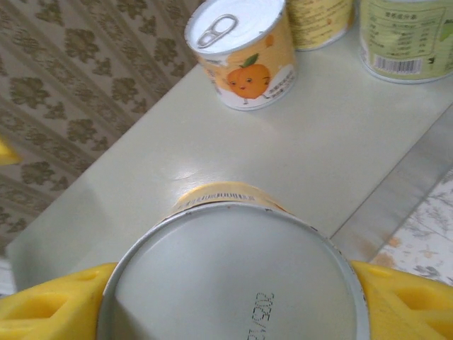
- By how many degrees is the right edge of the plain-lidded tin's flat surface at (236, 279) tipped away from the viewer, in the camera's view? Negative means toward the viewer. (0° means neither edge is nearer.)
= 3
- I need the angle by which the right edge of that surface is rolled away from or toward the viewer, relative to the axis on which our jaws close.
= 2 degrees away from the viewer
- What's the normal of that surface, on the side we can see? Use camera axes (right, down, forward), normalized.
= [0.02, -0.09, -1.00]
